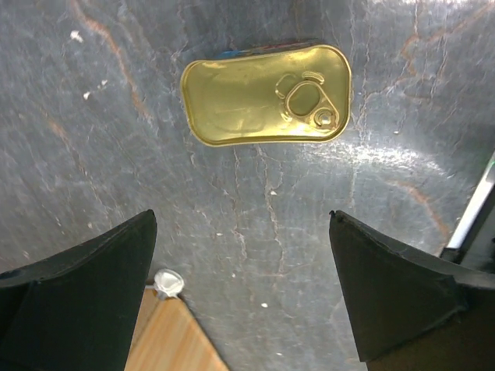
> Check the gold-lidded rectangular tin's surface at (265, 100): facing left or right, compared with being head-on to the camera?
left
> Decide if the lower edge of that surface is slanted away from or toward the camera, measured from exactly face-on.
away from the camera
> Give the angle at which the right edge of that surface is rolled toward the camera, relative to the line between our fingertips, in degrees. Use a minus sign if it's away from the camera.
12
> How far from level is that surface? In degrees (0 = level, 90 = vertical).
2 degrees
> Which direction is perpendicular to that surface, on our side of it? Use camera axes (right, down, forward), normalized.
(-0.20, 0.51, -0.84)
